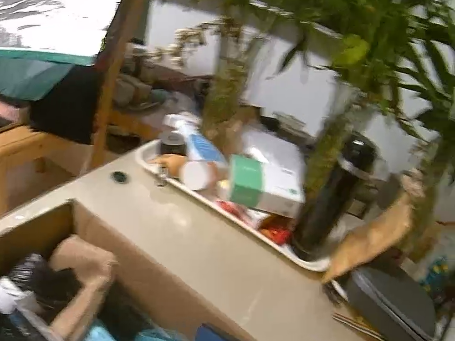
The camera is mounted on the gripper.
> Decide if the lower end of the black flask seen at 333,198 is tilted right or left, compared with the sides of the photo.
Left.
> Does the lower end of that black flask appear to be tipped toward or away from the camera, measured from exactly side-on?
Away from the camera.
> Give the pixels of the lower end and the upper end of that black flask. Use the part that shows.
295,254 and 367,139
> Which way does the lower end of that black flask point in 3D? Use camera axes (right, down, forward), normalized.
[-0.35, 0.80, 0.49]
